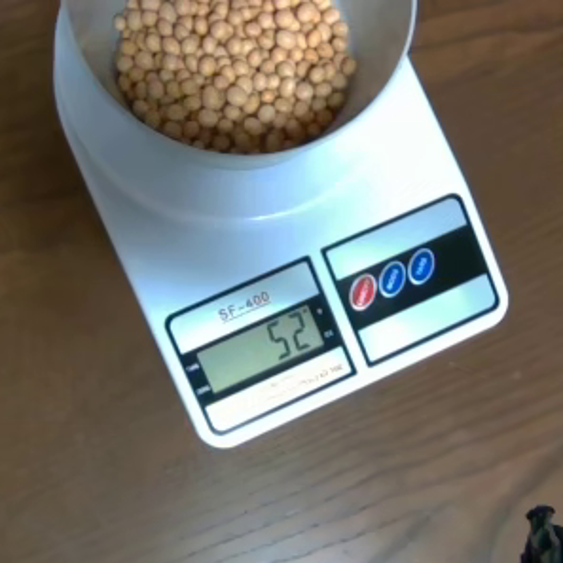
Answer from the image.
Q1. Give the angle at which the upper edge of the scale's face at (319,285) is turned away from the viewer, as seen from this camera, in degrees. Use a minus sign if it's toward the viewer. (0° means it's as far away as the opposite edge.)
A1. 4

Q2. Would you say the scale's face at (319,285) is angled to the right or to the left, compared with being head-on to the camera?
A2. Right.

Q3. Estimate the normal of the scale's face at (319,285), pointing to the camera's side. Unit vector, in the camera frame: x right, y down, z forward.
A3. x=0.18, y=-0.07, z=-0.98

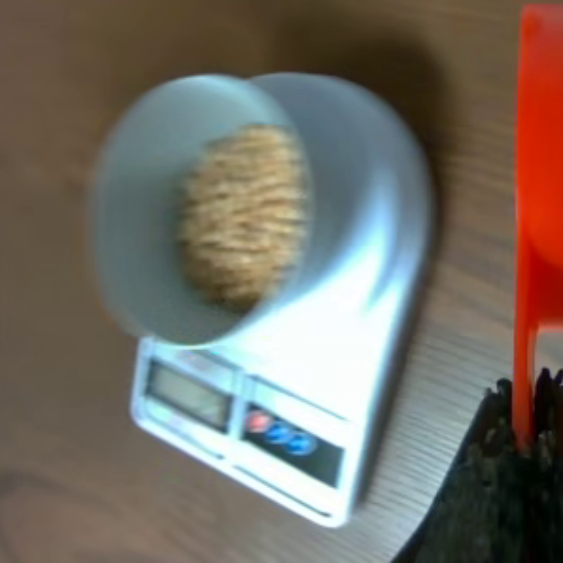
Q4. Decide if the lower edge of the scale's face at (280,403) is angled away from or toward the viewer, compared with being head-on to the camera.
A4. Away.

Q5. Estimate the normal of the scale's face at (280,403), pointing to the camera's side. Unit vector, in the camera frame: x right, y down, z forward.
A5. x=-0.65, y=0.10, z=-0.76

